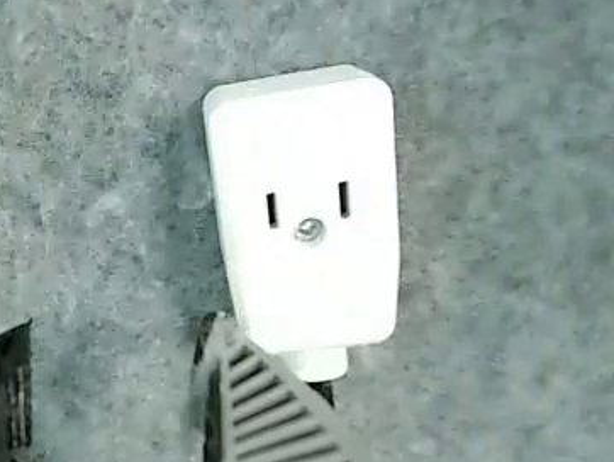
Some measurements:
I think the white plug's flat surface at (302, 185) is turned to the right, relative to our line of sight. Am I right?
yep
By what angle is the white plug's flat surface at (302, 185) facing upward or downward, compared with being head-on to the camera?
down by 17°
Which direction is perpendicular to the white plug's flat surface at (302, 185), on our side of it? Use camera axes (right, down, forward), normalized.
[0.15, 0.34, -0.93]
